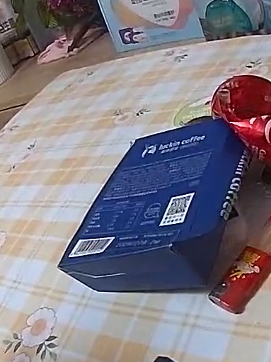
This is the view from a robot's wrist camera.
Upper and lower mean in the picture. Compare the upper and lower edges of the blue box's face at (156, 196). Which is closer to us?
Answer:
the lower edge
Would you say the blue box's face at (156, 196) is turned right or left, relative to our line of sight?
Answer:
left
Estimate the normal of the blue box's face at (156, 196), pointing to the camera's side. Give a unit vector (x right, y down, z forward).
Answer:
[-0.49, -0.73, -0.47]
